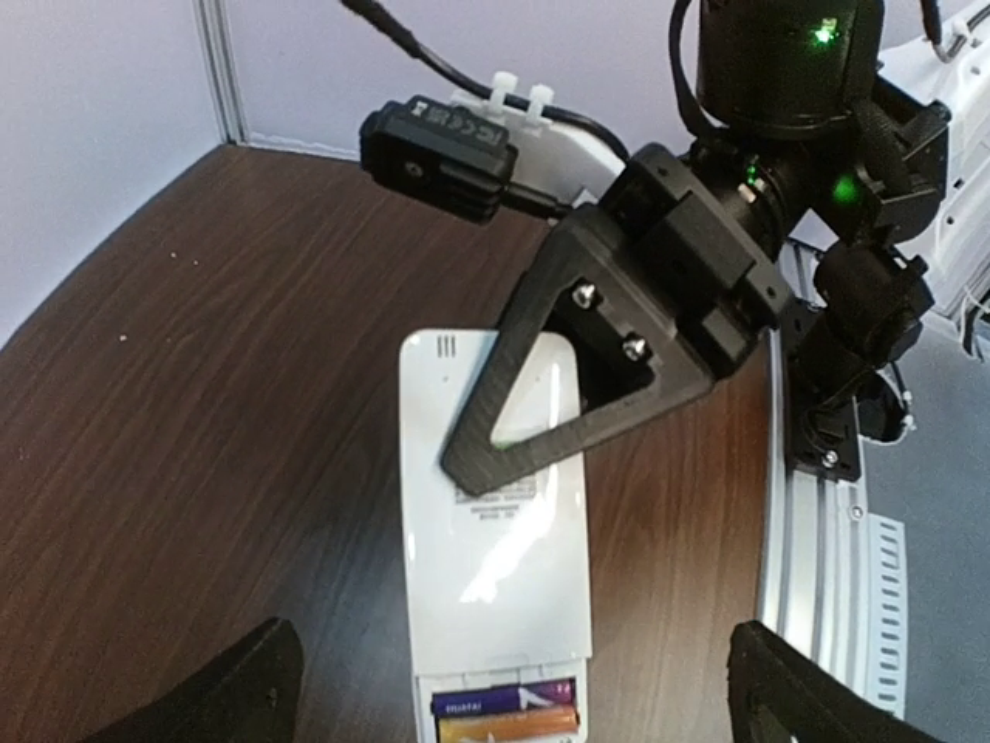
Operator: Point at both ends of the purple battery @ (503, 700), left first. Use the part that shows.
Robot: (431, 706) and (574, 690)
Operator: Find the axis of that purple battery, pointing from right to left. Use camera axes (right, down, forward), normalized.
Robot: x=-0.99, y=0.01, z=-0.17
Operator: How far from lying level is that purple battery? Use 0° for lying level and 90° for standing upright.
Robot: 4°.
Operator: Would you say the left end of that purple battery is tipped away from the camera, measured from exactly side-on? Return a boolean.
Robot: False
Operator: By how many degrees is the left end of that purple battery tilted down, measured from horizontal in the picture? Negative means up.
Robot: 7
